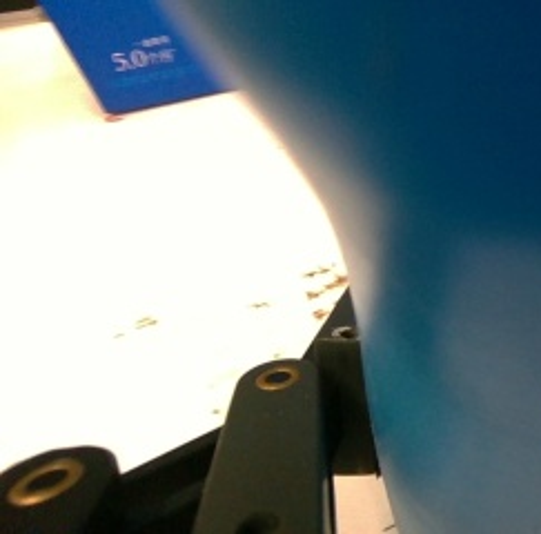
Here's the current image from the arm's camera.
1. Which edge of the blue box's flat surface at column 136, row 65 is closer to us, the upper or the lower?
The upper edge.
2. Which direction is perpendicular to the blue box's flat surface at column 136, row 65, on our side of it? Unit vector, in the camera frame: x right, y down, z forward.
x=0.15, y=0.62, z=-0.77
